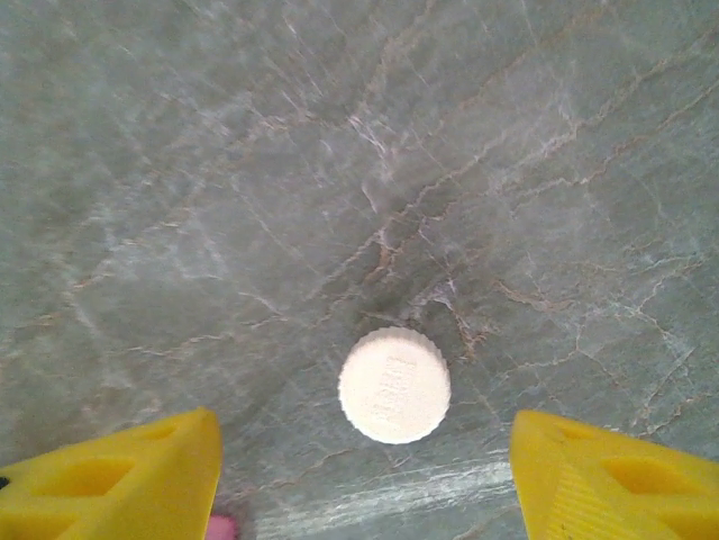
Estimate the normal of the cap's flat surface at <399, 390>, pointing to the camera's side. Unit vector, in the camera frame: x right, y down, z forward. (-0.16, 0.12, -0.98)
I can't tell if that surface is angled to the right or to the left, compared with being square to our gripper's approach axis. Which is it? Left.
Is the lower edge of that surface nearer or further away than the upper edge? Further away.
